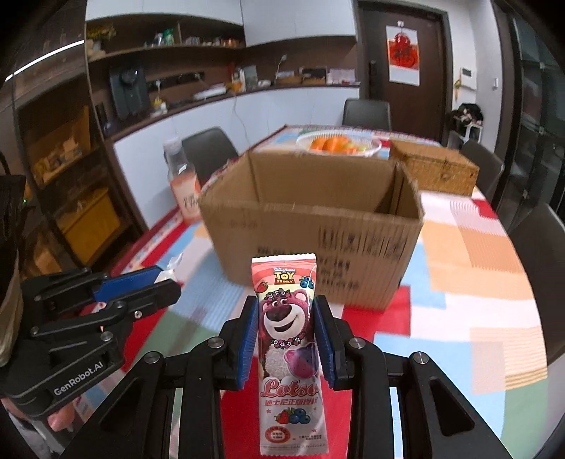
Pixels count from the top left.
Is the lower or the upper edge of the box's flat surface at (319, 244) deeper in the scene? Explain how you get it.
Normal (right, down, forward): x=-0.31, y=0.63, z=-0.71
Result: the lower edge
